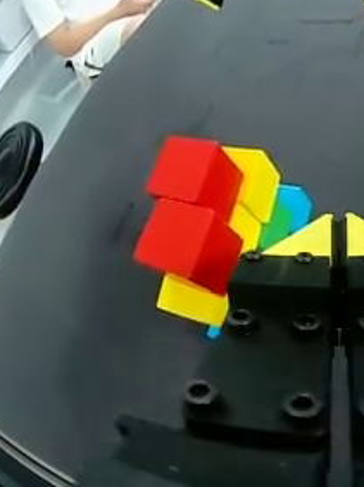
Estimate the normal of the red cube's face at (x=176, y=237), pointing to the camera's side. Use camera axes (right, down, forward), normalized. x=-0.49, y=-0.32, z=-0.81
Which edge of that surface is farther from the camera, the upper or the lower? upper
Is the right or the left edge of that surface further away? left
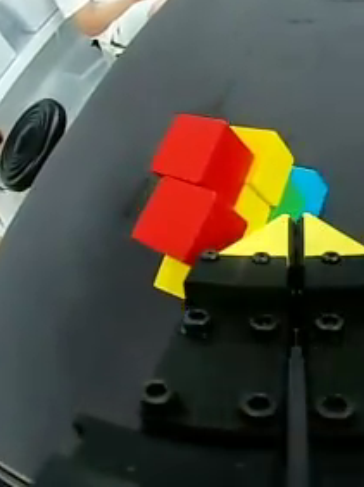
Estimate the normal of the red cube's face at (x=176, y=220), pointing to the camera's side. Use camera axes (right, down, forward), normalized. x=-0.52, y=-0.30, z=-0.80
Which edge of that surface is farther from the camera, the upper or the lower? upper
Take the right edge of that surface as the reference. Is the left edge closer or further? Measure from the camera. further
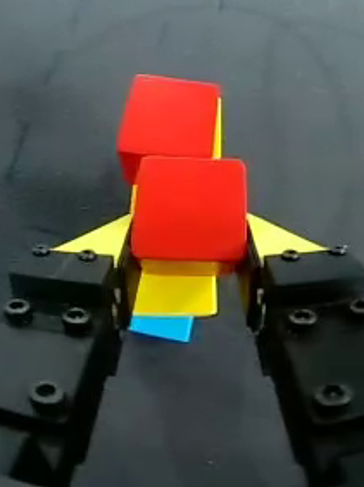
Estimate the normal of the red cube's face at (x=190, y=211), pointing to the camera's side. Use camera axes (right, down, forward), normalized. x=0.02, y=-0.23, z=-0.97
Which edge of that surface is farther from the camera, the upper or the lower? upper
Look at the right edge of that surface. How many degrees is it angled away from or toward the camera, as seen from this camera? away by 3 degrees
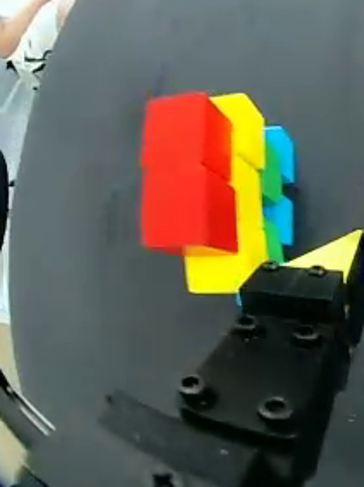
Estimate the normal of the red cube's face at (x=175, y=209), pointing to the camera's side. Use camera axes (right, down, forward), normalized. x=-0.48, y=-0.12, z=-0.87
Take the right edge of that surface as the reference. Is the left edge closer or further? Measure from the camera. further
